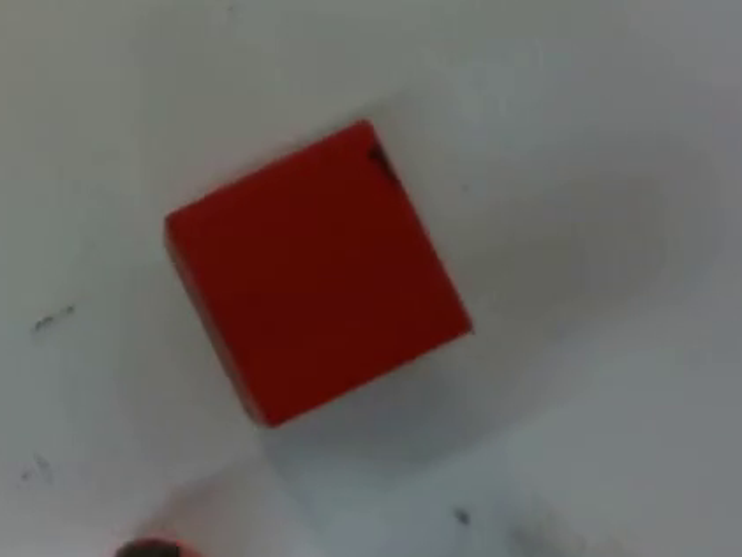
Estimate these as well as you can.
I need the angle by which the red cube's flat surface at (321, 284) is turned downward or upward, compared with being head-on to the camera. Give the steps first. Normal (right, down, forward): x=0.17, y=-0.11, z=-0.98
Result: Up by 6°
